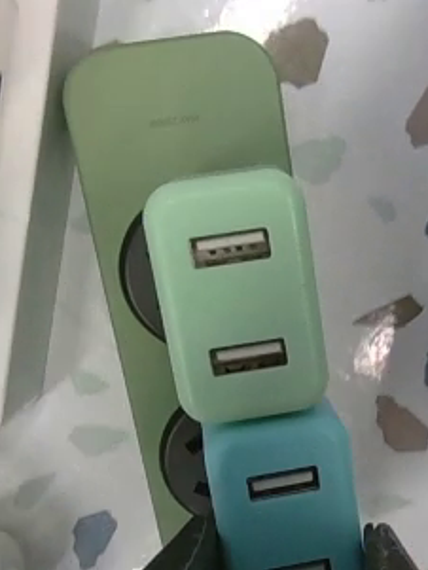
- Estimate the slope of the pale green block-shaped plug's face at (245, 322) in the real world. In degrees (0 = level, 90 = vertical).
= 4 deg
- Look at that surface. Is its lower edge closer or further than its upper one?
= further
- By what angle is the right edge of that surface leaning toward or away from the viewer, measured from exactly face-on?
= 3 deg away from the viewer
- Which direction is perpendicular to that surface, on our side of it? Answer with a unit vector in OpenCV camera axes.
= x=0.01, y=0.13, z=-0.99
